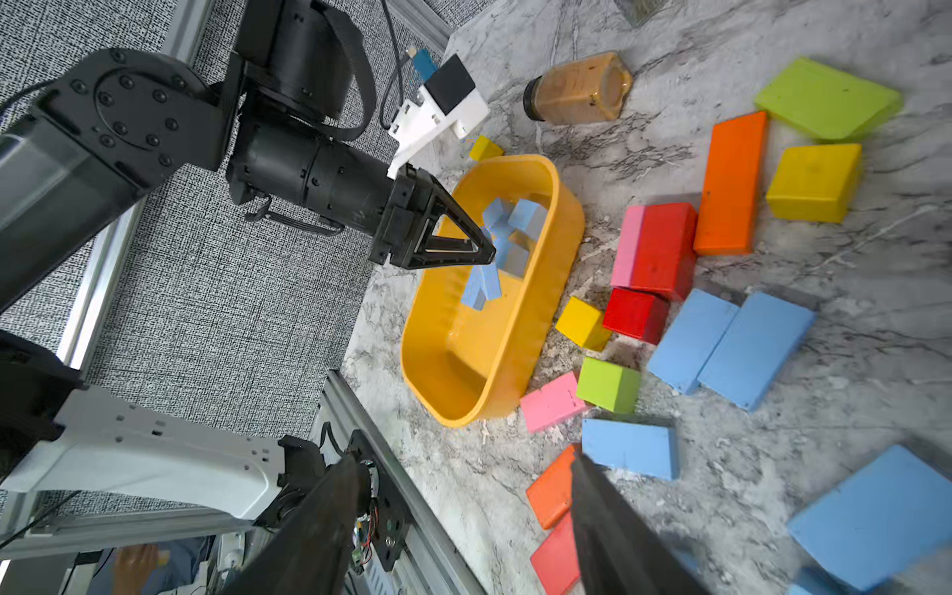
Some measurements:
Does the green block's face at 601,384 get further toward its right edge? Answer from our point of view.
No.
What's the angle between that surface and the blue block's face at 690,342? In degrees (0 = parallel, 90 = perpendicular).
2 degrees.
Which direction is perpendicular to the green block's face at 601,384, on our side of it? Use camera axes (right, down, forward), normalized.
(-0.73, -0.24, -0.64)
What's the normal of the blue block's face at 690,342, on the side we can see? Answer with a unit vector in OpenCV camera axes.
(-0.74, -0.27, -0.62)
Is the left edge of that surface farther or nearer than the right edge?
Farther.
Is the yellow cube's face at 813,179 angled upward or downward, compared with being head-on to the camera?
Up.
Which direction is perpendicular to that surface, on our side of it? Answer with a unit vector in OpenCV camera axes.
(-0.72, -0.25, -0.65)
